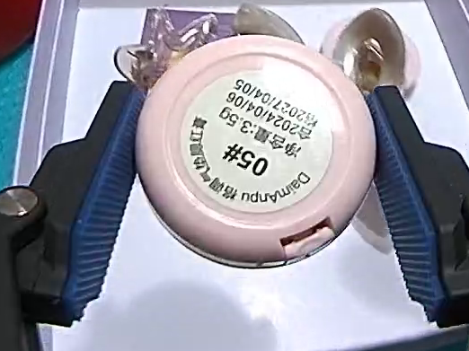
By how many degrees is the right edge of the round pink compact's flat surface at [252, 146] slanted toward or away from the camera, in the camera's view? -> 3 degrees away.
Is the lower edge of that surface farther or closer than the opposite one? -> Closer.
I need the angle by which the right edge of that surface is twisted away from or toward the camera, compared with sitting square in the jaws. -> 1 degree away.
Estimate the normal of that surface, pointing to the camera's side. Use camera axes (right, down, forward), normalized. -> x=0.02, y=-0.24, z=-0.97
